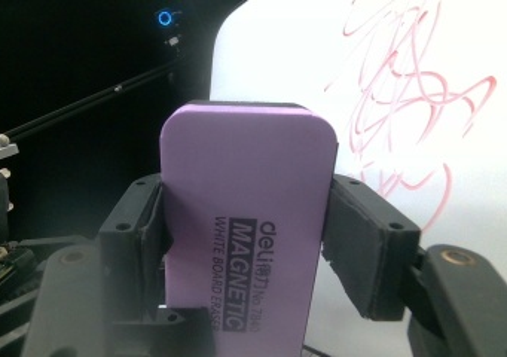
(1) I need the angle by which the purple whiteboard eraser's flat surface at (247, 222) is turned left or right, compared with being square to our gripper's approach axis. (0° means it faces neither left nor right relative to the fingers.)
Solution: 1 deg left
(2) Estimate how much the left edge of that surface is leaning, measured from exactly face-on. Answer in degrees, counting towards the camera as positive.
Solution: 6
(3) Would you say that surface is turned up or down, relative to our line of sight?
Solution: down
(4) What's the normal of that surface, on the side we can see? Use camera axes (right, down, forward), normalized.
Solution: x=0.11, y=0.14, z=-0.98
